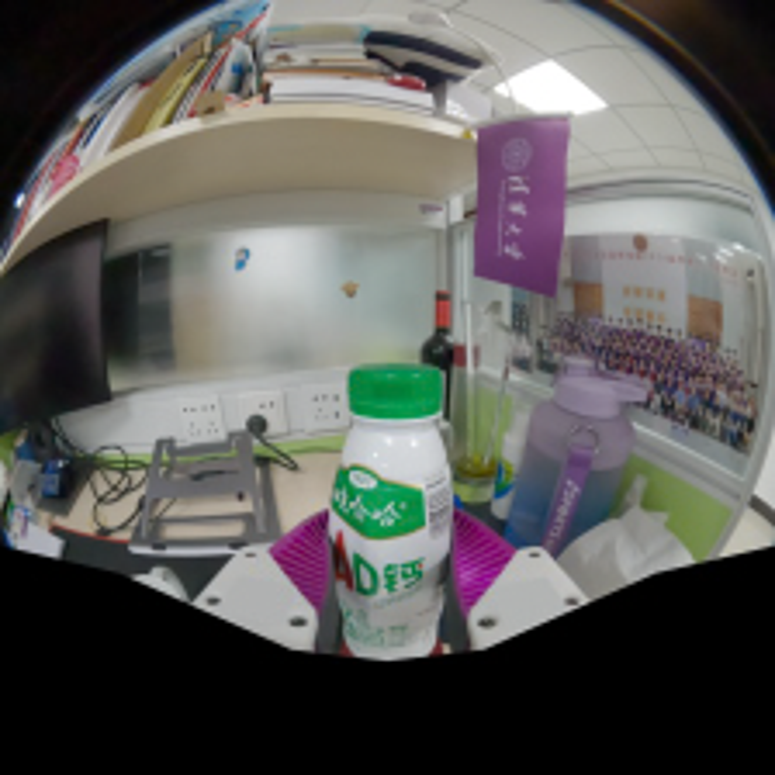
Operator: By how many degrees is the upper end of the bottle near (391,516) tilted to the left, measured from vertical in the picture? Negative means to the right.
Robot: -1
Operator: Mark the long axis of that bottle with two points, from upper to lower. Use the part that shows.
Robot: (392,364) and (389,659)
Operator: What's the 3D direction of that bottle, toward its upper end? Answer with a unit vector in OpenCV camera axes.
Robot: (0.01, -1.00, -0.01)
